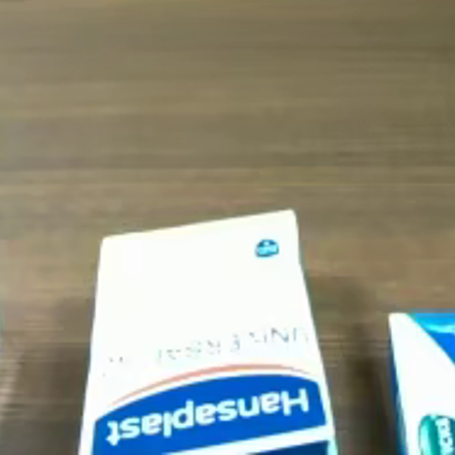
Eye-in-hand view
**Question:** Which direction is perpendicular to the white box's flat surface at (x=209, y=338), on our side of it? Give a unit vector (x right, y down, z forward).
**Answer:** x=-0.13, y=-0.74, z=-0.65

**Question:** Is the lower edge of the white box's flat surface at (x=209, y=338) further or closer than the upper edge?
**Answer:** Closer

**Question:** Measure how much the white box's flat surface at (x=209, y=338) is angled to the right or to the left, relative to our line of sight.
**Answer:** Left by 11°

